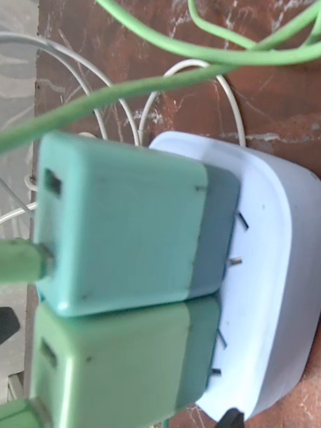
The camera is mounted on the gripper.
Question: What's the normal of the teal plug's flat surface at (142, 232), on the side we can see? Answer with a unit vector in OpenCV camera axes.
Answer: [0.45, 0.25, -0.86]

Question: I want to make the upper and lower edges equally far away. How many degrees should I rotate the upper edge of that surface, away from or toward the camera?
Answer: turn it 19° away from the camera

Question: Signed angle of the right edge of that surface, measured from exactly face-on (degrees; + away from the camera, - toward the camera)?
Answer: 25

